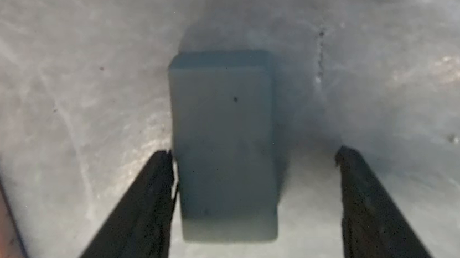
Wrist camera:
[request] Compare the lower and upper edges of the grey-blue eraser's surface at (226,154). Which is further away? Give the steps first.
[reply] Normal (right, down, forward): x=-0.06, y=0.45, z=-0.89
Result: lower
